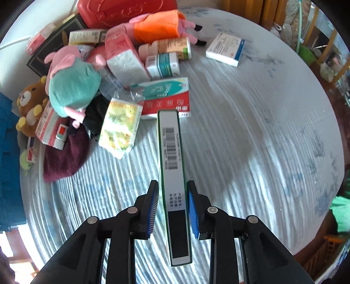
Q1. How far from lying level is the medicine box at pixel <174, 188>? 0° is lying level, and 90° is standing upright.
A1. 1 deg

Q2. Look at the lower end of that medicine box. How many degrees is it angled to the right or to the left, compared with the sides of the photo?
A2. right by 5 deg

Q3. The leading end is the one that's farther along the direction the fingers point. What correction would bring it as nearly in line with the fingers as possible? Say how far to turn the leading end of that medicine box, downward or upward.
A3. turn it down by 59 deg

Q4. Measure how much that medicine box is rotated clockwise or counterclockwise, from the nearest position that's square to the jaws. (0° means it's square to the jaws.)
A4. CCW by 5 deg

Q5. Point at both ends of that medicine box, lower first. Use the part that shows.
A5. <180, 266> and <167, 109>

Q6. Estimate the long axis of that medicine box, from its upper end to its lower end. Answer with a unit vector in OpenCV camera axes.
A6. [0.08, 0.94, -0.32]

